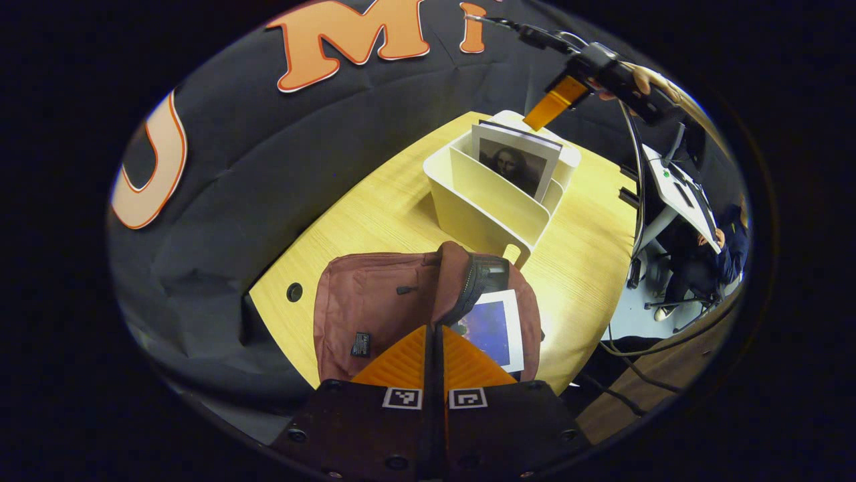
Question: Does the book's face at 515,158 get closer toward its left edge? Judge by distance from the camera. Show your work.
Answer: Normal (right, down, forward): [-0.64, 0.68, -0.36]
Result: Nope

